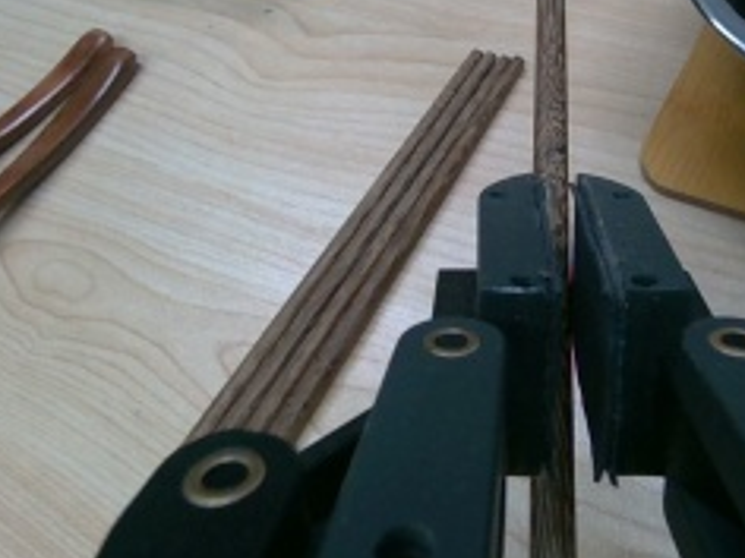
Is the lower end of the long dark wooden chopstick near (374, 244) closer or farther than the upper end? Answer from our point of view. closer
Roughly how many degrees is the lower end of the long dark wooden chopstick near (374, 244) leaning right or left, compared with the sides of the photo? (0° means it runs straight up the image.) 34° left
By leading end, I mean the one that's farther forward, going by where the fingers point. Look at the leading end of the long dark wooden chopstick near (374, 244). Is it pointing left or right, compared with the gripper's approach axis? right
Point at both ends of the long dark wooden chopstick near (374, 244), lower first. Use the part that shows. (228, 459) and (505, 50)
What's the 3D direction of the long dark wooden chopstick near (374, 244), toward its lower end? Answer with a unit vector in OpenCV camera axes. (-0.52, 0.81, -0.26)
